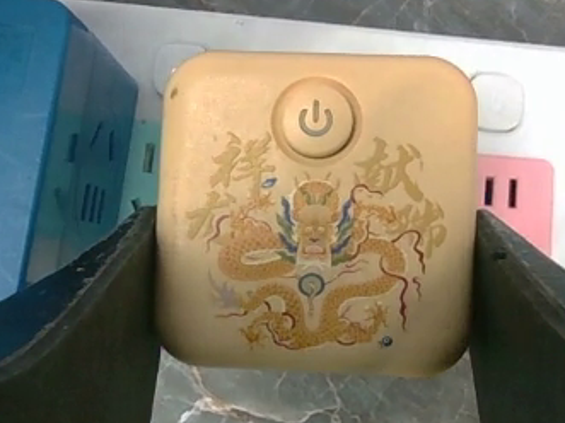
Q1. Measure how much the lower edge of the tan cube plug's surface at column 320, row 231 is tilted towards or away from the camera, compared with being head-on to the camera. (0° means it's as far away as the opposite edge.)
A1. 2° away from the camera

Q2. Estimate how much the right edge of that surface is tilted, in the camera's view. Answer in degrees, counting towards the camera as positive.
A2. 2

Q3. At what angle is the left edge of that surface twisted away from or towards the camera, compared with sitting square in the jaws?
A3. 2° away from the camera

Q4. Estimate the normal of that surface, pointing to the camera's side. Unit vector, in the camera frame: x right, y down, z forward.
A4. [-0.09, 0.01, -1.00]

